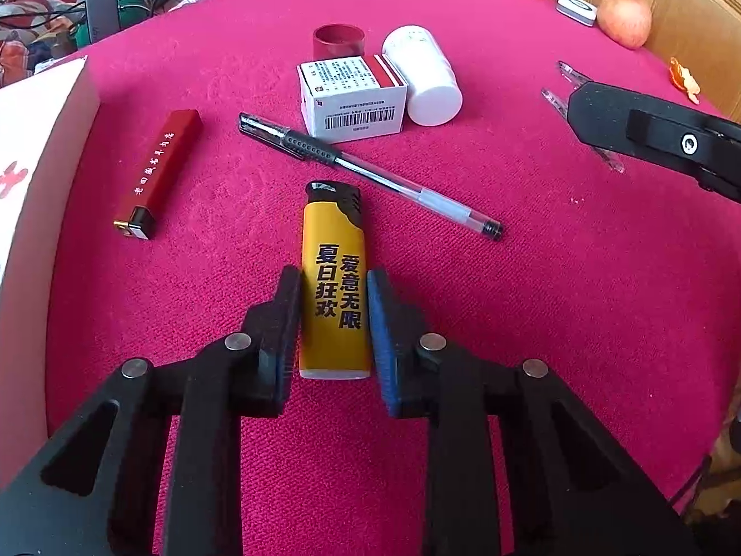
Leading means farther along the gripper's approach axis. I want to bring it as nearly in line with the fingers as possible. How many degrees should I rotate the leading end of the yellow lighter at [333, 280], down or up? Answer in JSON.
{"turn": "down", "degrees": 38}
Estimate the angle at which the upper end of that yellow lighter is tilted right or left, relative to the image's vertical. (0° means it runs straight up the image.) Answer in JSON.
{"direction": "left", "degrees": 1}
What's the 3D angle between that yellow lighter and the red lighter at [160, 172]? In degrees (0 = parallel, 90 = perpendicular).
5°
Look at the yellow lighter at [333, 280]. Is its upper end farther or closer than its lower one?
Farther
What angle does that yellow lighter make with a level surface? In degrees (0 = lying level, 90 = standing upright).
1°
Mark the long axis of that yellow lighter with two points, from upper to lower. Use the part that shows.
[332, 180] and [335, 380]
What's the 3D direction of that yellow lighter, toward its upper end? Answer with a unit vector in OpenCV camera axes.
[-0.07, -0.92, 0.38]
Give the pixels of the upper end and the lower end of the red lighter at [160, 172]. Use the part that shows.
[193, 108] and [131, 239]
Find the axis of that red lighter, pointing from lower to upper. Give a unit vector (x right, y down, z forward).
[0.02, -0.92, 0.40]
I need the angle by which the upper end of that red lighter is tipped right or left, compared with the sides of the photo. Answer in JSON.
{"direction": "right", "degrees": 25}
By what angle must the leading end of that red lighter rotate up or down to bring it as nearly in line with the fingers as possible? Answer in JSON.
{"turn": "down", "degrees": 38}
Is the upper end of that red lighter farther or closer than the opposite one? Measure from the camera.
Farther
